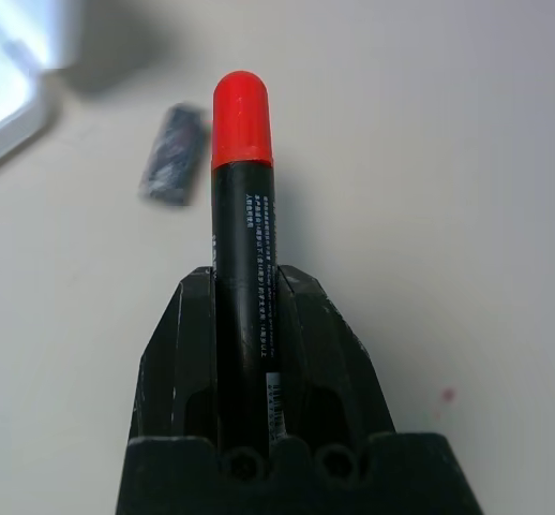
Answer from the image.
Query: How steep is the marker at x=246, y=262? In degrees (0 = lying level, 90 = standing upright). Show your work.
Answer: Ends: upper x=239, y=71; lower x=252, y=456
Axis, lower to upper (right, down, forward): x=-0.05, y=-0.97, z=0.26
Up: x=0.19, y=-0.20, z=-0.96
Result: 4°.
